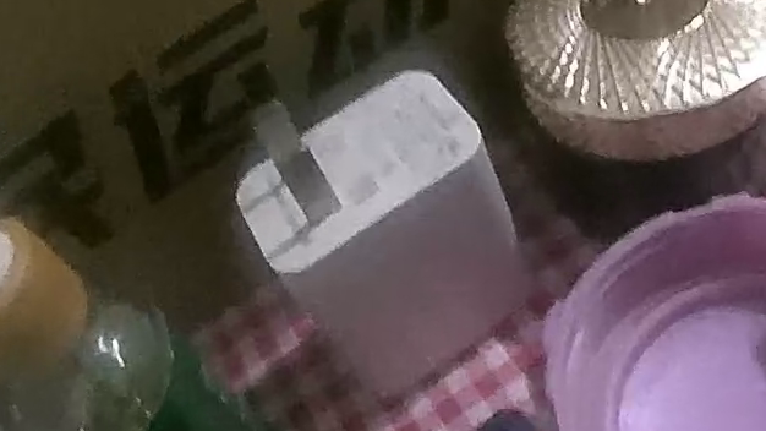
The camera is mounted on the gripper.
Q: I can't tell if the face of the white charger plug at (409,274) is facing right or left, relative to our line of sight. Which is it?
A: Right
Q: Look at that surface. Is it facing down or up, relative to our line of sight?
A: Down
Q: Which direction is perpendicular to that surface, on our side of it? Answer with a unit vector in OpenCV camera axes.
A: x=0.42, y=0.58, z=-0.70
